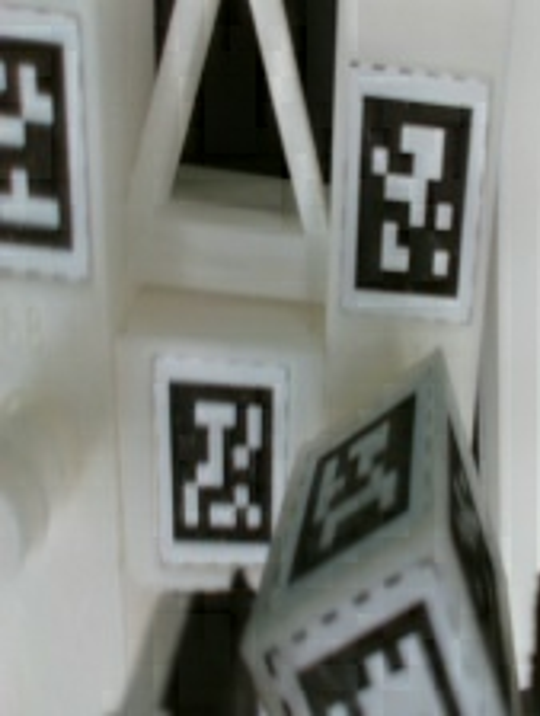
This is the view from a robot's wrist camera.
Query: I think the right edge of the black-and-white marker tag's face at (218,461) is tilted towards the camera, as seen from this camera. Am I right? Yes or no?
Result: yes
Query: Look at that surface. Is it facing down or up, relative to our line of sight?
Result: down
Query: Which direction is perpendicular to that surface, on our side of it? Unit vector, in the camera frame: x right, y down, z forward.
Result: (-0.10, 0.36, -0.93)
